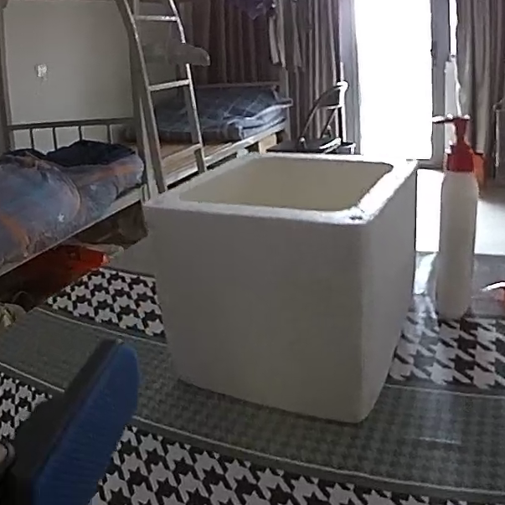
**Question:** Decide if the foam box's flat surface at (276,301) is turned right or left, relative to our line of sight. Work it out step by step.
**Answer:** Normal (right, down, forward): (-0.46, 0.38, -0.80)
Result: Left.

